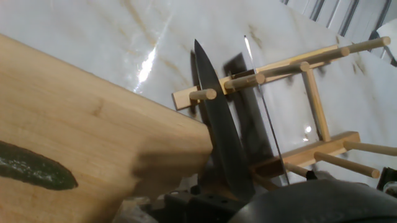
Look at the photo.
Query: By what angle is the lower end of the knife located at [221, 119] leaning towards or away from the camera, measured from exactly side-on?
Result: Away from the camera by 7°.
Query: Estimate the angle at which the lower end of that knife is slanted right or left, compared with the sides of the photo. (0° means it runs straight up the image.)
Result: Right by 17°.
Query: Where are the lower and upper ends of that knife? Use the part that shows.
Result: [246, 201] and [196, 39]
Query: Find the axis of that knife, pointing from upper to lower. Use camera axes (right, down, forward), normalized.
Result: [0.30, 0.95, 0.06]
